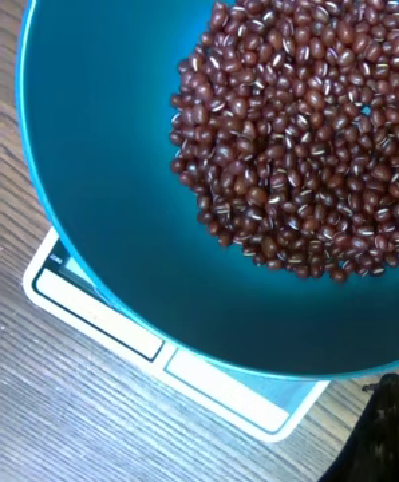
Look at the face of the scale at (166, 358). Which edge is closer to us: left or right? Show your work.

Normal (right, down, forward): [-0.44, 0.21, -0.88]
Result: Right

